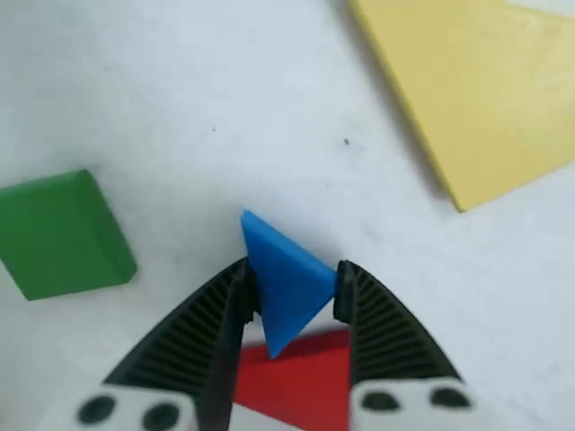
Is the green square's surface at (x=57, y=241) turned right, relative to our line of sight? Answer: No
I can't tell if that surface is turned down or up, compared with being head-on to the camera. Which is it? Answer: Down
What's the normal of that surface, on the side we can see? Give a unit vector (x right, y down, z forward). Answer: (-0.08, 0.43, -0.90)
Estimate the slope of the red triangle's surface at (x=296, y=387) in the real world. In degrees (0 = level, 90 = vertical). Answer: 0 degrees
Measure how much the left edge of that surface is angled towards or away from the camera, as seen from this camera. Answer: 4 degrees away
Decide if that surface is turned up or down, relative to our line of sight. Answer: Down
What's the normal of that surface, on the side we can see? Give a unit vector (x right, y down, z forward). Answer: (-0.07, 0.44, -0.89)
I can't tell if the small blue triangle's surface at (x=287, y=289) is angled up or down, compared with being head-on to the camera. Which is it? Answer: Down
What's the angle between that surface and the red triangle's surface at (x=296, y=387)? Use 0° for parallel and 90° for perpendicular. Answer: 13 degrees
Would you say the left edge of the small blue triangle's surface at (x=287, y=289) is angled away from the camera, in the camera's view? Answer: Yes
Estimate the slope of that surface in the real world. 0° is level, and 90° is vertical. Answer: 13 degrees
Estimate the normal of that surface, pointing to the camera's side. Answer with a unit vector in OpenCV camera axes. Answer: (-0.29, 0.38, -0.88)
